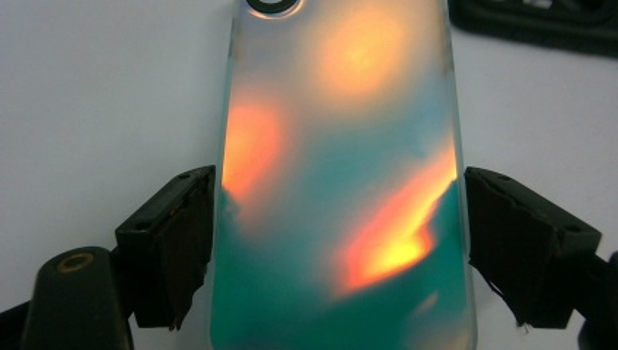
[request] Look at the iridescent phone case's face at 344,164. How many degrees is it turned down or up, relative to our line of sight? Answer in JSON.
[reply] {"direction": "up", "degrees": 16}
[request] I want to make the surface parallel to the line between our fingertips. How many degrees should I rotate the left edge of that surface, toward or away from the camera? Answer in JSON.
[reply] {"turn": "toward", "degrees": 1}
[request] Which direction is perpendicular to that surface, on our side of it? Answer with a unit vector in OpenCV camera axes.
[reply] [-0.02, -0.24, -0.97]
